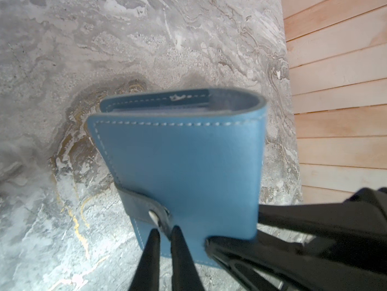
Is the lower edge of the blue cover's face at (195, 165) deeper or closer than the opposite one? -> Deeper.
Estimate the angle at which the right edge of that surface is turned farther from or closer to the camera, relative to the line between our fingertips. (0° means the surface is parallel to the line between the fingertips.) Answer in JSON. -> {"direction": "closer", "degrees": 13}
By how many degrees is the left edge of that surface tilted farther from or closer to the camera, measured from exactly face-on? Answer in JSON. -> {"direction": "farther", "degrees": 8}
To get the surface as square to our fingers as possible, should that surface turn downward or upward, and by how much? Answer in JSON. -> {"turn": "up", "degrees": 9}
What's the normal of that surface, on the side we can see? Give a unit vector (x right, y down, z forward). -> (-0.10, 0.62, -0.78)
